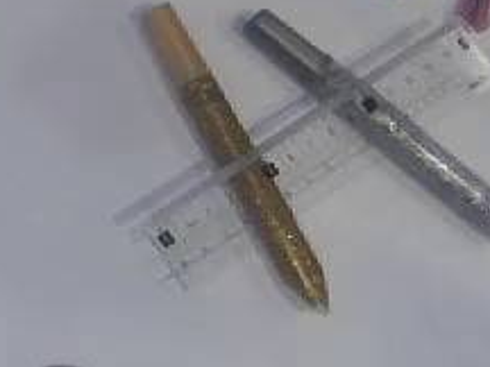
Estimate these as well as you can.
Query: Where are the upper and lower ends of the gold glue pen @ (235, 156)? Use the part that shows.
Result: (153, 9) and (323, 312)
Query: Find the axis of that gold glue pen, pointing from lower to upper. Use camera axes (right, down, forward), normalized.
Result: [-0.45, -0.89, -0.02]
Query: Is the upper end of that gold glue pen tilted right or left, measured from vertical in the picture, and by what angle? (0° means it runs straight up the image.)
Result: left by 29°
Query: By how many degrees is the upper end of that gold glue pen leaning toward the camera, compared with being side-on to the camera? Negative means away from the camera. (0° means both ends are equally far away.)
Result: 0
